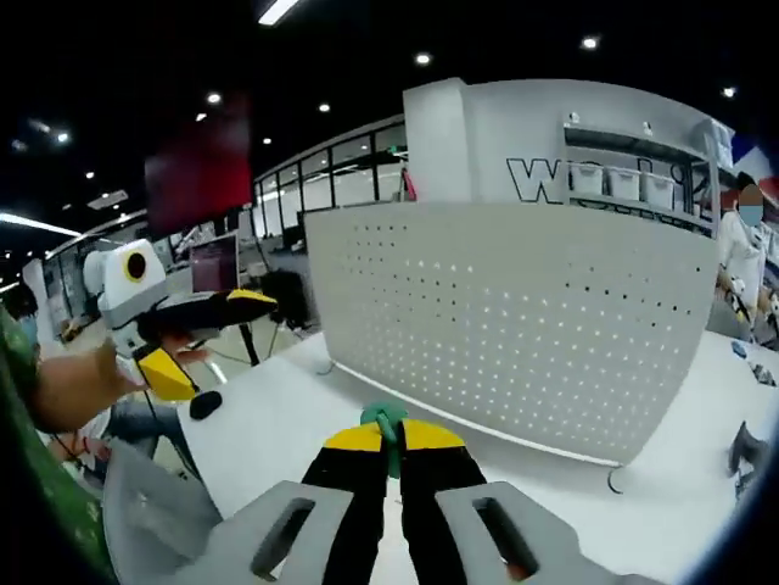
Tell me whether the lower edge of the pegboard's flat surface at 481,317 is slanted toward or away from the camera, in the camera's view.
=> away
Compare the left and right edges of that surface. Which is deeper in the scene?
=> left
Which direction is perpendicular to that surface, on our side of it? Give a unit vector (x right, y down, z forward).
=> [-0.63, 0.31, -0.72]
